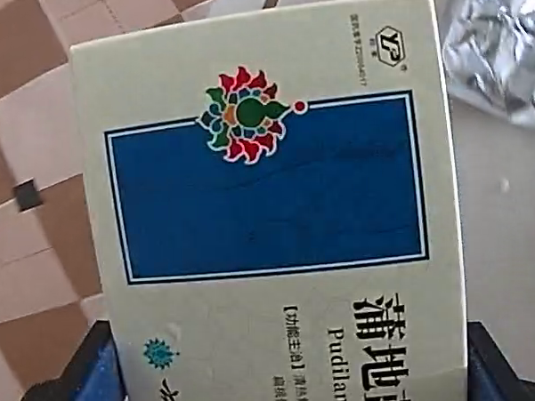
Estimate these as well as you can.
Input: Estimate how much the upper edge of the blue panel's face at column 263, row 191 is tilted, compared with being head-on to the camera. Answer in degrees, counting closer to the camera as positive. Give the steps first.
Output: Normal (right, down, forward): [-0.20, 0.09, -0.98]
Result: 4
